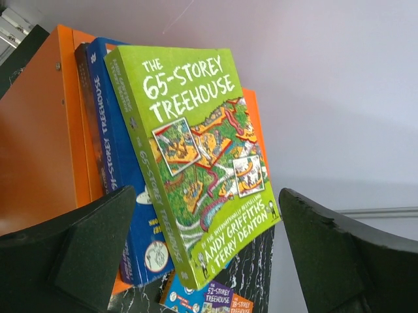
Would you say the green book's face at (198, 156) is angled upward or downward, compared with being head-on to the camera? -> up
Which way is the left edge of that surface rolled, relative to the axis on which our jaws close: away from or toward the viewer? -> toward
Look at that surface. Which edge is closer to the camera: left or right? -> the left edge
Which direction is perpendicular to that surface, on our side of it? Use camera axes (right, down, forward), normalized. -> [0.67, -0.15, -0.73]
